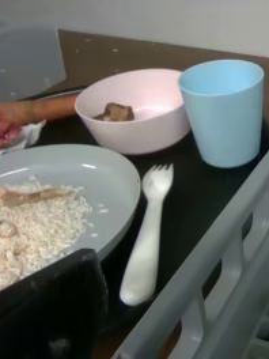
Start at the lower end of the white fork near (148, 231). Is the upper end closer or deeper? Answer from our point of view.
Deeper
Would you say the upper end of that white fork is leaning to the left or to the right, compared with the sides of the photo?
Right
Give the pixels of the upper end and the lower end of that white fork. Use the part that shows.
(160, 163) and (136, 305)
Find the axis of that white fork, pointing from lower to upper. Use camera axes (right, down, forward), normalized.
x=0.13, y=-0.62, z=0.78
